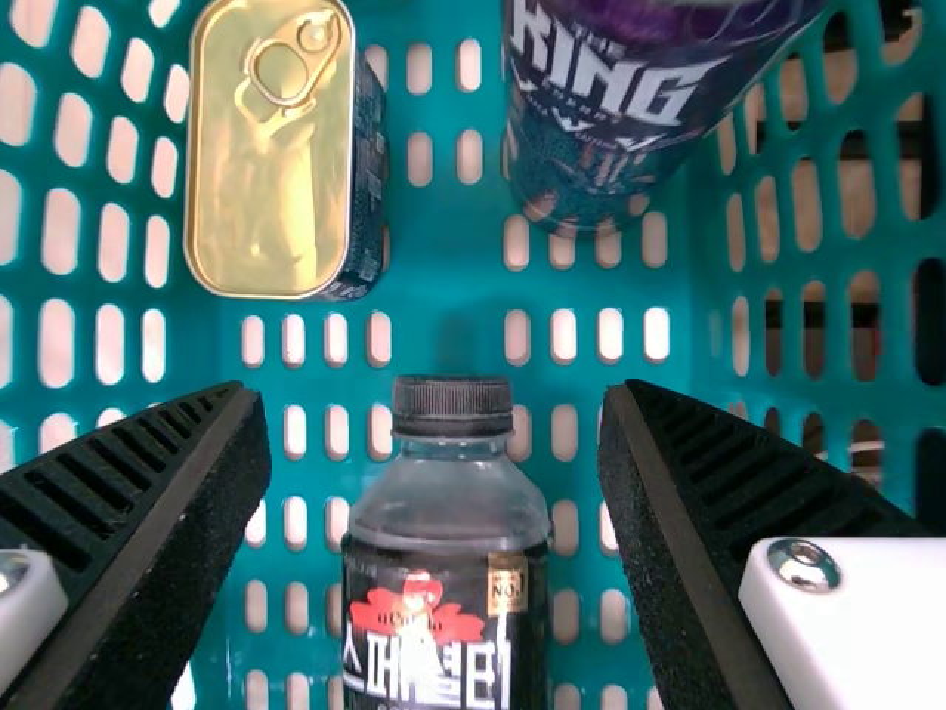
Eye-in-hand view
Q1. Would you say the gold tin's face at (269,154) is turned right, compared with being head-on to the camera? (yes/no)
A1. No.

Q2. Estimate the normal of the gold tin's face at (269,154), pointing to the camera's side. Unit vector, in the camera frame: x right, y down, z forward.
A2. (-0.10, -0.01, -0.99)

